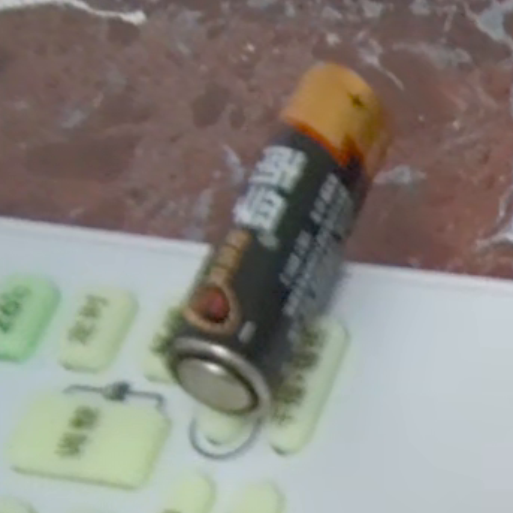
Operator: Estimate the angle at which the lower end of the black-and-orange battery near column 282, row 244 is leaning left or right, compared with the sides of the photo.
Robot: 26° left
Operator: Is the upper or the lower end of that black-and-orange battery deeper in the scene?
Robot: Upper
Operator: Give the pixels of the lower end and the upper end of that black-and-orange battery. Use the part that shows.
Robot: column 204, row 404 and column 362, row 78
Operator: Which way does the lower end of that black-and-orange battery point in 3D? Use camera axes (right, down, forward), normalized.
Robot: [-0.40, 0.69, -0.61]
